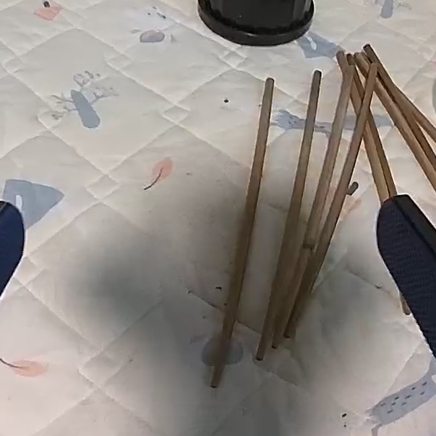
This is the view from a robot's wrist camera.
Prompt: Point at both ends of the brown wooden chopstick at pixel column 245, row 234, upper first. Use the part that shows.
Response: column 270, row 78 and column 214, row 387

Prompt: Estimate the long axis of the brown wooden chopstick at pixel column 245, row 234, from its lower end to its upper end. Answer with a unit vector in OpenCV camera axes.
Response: x=0.19, y=-0.88, z=0.44

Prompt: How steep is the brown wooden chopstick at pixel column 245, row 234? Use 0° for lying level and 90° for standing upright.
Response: 0°

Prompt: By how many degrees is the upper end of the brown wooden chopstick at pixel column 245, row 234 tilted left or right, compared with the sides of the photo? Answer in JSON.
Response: {"direction": "right", "degrees": 10}

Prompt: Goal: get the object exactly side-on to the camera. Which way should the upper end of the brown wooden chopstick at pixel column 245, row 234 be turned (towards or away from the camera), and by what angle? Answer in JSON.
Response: {"turn": "towards", "degrees": 28}

